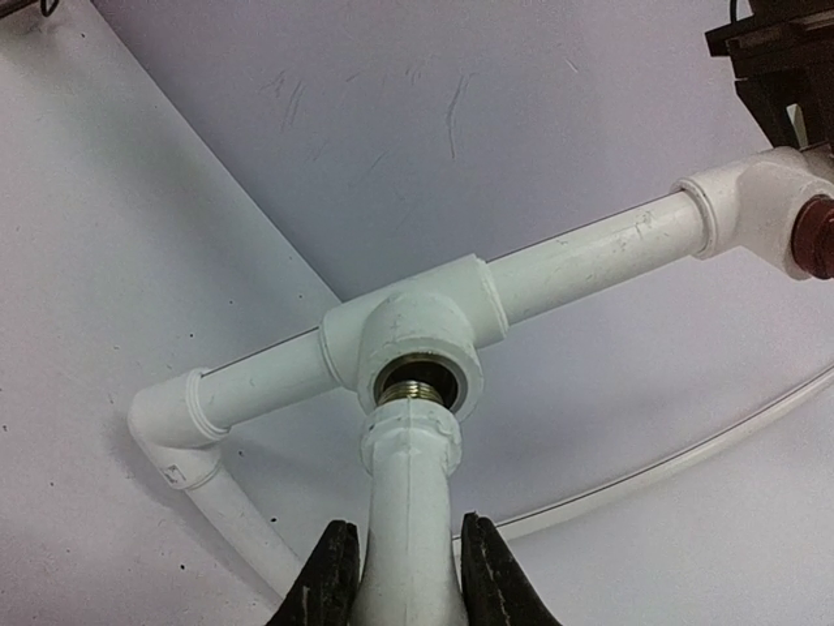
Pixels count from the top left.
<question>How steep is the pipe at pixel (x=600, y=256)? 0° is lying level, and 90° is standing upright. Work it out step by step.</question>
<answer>Ends: left (x=499, y=297); right (x=701, y=214)
Axis, right to left (right, down, forward): [-0.93, 0.37, 0.02]
Up: [0.90, -0.41, -0.15]
Result: 82°</answer>
